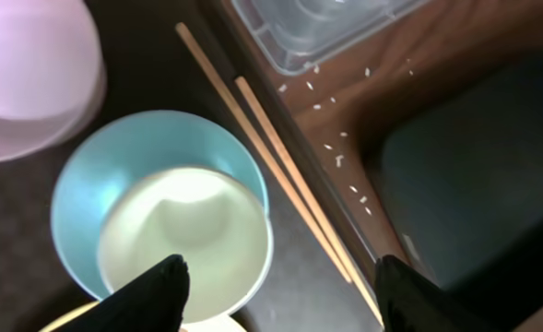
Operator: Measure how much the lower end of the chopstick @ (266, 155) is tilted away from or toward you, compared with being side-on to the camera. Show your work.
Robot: Ends: lower (350, 281); upper (178, 23)
Axis, upper to lower (right, down, forward): [0.55, 0.83, 0.10]
Result: 4 deg away from me
